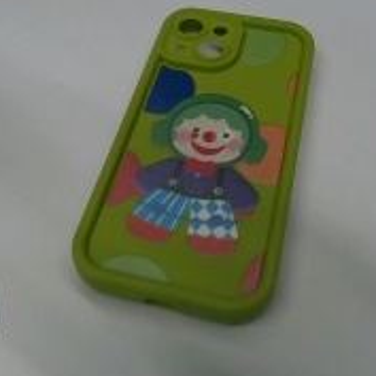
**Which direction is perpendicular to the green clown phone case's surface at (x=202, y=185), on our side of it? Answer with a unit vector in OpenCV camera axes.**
[-0.02, -0.54, -0.84]

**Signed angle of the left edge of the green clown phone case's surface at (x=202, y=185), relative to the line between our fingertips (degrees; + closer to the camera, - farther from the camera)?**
-3

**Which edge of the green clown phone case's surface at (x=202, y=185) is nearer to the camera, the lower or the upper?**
Lower

